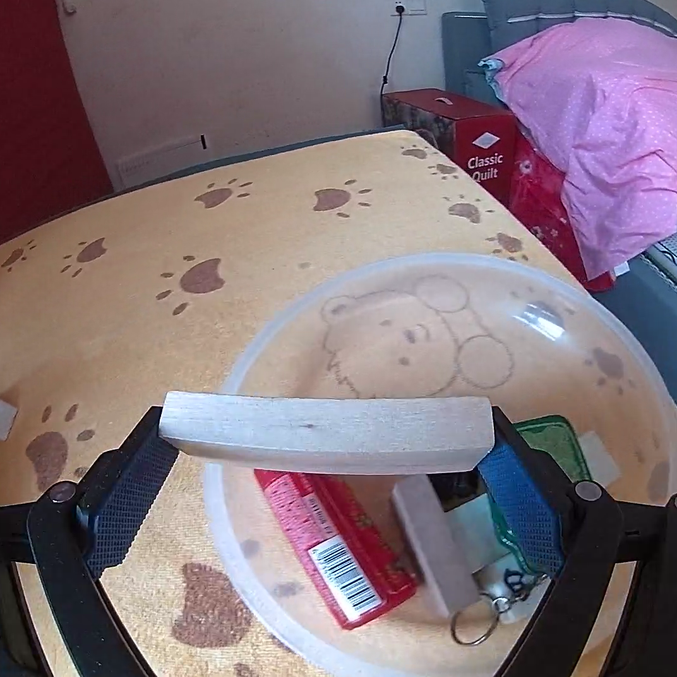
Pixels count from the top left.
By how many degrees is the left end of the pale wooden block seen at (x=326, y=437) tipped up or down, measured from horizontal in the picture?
up by 2 deg

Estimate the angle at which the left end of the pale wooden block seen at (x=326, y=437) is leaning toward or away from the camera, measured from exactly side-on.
away by 5 deg

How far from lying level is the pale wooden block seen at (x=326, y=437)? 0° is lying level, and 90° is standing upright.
4 deg

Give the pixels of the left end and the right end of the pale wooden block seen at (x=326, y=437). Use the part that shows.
(x=160, y=422) and (x=493, y=436)

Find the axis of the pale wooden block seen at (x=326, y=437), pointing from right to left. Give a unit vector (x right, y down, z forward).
(-1.00, -0.02, 0.05)

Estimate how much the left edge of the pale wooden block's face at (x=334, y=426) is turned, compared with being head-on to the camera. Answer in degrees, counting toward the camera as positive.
-3

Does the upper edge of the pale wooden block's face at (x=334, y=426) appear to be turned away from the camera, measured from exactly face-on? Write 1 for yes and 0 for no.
1

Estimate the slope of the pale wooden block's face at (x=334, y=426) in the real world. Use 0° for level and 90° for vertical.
11 deg

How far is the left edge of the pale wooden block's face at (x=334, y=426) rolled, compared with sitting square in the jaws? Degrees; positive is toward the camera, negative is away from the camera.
-4

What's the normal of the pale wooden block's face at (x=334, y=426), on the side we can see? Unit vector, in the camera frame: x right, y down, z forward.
(-0.04, -0.50, -0.86)

